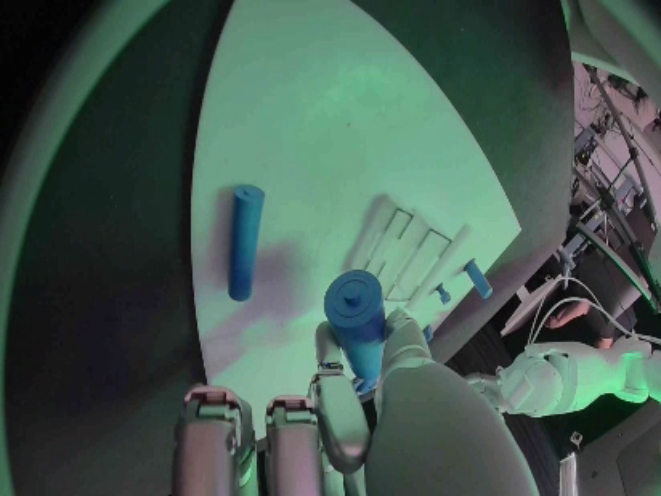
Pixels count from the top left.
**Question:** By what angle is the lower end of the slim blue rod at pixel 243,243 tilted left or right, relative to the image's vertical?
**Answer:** left by 6°

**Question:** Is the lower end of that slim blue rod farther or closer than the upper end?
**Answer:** farther

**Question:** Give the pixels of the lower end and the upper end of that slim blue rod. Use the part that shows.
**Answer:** 239,300 and 251,185

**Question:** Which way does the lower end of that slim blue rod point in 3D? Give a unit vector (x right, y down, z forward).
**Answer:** [-0.35, 0.81, 0.47]

